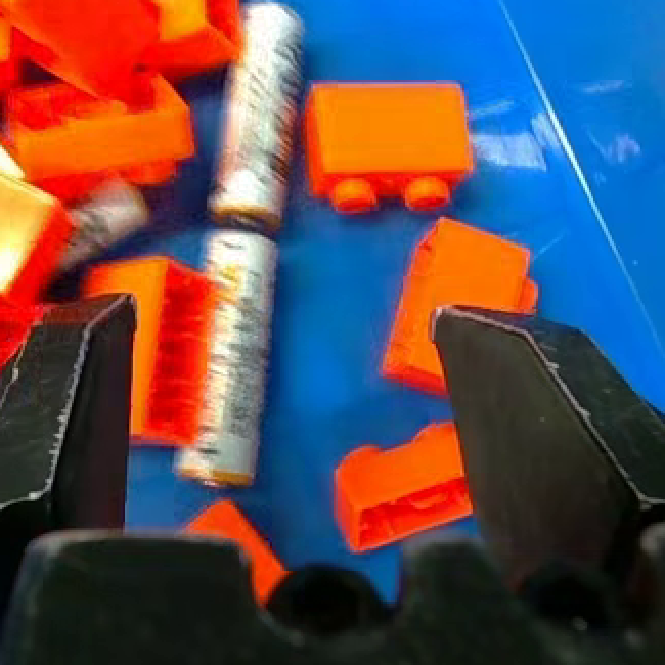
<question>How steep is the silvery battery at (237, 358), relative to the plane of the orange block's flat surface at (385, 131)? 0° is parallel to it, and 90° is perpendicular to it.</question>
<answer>5 deg.</answer>
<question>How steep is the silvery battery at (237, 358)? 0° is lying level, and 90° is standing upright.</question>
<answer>2 deg.</answer>
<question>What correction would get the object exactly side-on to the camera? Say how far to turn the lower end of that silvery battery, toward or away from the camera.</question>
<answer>Turn it away from the camera by 16 deg.</answer>
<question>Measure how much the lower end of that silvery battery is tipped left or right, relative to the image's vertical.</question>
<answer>Left by 4 deg.</answer>
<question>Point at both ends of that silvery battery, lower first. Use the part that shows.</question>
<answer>(227, 486) and (246, 231)</answer>
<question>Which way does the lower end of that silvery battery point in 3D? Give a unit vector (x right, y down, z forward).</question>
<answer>x=-0.04, y=0.95, z=-0.30</answer>
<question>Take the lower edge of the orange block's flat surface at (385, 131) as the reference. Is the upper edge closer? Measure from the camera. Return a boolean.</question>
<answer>False</answer>
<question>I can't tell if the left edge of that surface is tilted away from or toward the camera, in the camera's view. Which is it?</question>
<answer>Toward.</answer>
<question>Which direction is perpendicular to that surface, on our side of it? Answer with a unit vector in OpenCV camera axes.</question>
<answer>x=0.20, y=-0.20, z=-0.96</answer>
